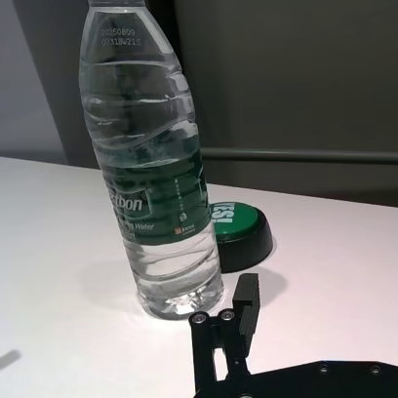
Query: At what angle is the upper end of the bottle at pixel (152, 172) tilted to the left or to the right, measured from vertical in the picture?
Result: 13 degrees left
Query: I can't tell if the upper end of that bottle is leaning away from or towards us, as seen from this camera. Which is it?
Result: towards
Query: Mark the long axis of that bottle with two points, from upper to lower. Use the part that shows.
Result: (112, 0) and (187, 316)
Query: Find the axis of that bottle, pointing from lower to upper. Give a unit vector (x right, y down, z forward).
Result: (-0.15, -0.92, -0.37)
